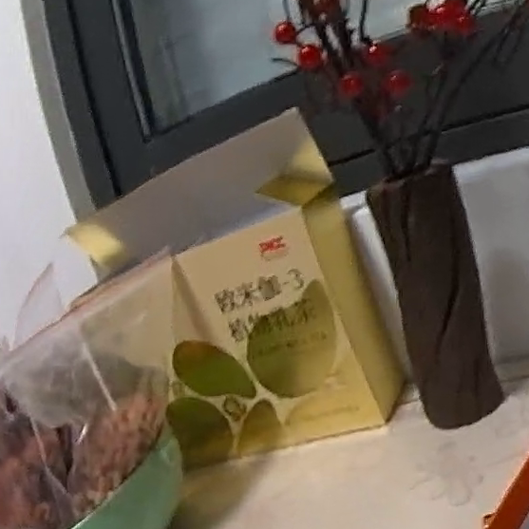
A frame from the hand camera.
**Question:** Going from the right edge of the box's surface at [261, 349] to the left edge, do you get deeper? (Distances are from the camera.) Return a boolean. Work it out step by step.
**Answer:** Normal (right, down, forward): (-0.42, 0.35, -0.84)
Result: True

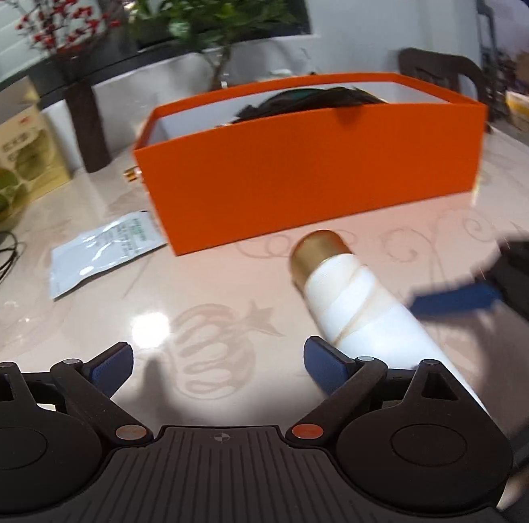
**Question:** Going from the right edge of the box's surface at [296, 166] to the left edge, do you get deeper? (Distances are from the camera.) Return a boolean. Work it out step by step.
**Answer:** Normal (right, down, forward): (0.20, 0.67, -0.71)
Result: False

